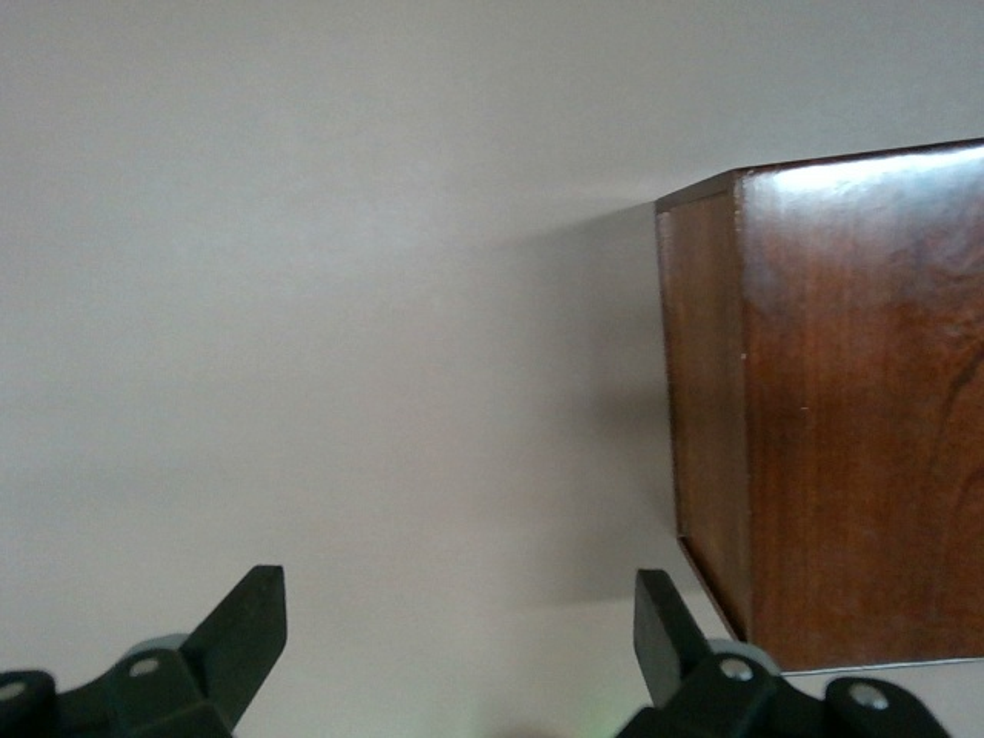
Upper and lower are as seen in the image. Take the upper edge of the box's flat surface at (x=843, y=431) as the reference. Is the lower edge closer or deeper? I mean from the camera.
deeper
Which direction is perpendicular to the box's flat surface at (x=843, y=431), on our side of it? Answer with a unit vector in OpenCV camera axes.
[-0.04, 0.18, -0.98]
